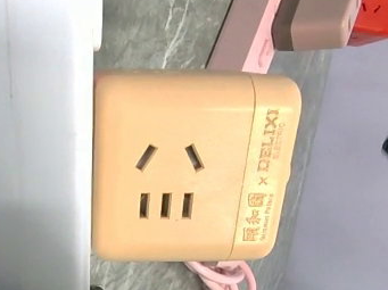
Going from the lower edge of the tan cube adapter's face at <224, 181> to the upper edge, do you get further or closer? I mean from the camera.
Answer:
Closer.
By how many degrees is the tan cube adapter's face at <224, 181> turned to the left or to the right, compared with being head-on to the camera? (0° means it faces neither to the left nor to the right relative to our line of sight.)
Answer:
21° right.
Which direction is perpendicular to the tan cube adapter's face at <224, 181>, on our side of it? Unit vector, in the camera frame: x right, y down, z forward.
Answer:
[0.29, 0.17, -0.94]
